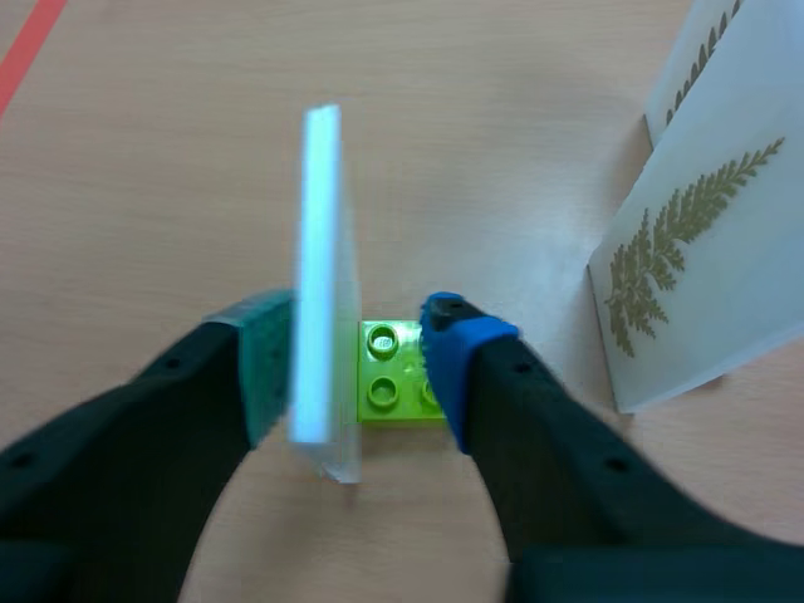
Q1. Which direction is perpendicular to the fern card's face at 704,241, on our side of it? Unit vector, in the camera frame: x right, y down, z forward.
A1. x=-0.99, y=0.11, z=0.06

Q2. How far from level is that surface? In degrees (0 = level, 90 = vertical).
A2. 88 degrees

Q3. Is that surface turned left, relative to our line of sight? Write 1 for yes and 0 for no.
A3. 1

